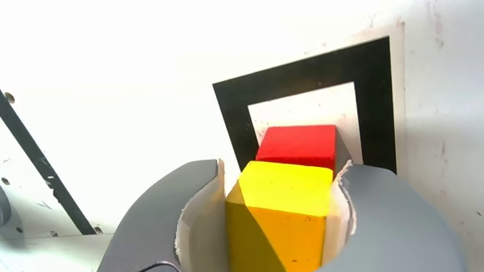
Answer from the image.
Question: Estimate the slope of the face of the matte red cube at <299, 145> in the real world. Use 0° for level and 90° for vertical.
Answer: 88 degrees.

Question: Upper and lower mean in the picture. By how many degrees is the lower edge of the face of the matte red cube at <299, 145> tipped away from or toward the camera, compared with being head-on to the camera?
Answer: Toward the camera by 67 degrees.

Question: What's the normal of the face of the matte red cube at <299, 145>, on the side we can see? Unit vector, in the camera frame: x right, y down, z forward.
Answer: [-0.14, -0.93, -0.34]

